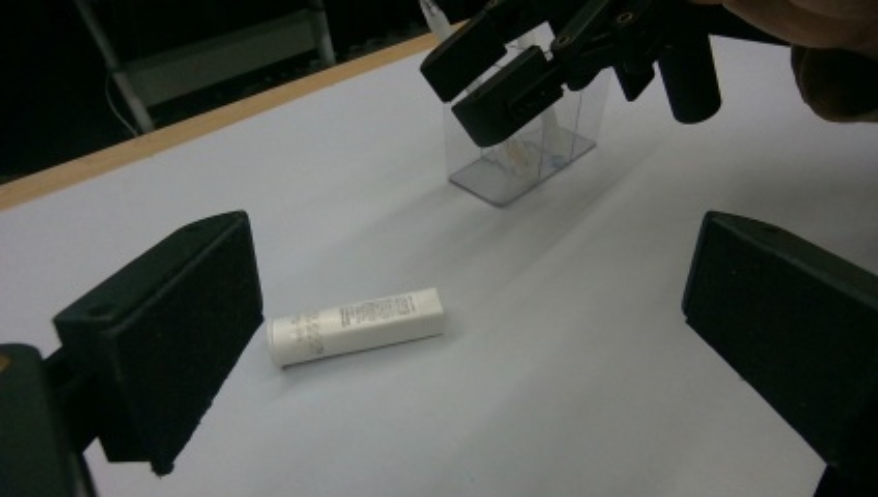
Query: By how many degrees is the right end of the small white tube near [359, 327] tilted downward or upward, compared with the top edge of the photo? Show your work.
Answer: Ends: right [443, 309]; left [268, 345]
Result: Up by 12 degrees
